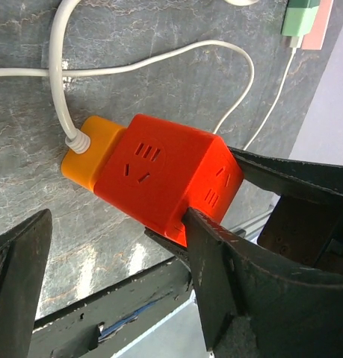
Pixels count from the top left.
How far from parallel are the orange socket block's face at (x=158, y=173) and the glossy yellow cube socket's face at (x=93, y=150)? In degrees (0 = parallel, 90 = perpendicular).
3 degrees

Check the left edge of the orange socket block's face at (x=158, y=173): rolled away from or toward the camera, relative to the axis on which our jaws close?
away

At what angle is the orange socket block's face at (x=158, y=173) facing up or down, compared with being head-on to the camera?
up by 23 degrees

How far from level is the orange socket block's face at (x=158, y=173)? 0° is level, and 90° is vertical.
89 degrees

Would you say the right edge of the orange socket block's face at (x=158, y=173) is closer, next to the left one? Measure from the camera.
yes

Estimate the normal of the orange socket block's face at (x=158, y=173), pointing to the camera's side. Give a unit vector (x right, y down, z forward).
x=-0.40, y=-0.34, z=-0.85

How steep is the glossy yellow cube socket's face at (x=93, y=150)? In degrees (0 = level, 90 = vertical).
88 degrees

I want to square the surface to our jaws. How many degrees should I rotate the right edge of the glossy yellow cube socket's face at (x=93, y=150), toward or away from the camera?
turn it away from the camera by 30 degrees

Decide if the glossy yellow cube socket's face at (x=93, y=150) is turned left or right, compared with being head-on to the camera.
left

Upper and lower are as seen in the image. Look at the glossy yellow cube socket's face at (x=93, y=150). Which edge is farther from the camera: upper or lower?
upper

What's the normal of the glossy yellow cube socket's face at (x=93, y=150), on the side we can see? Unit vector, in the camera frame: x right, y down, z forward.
x=-0.36, y=-0.31, z=-0.88

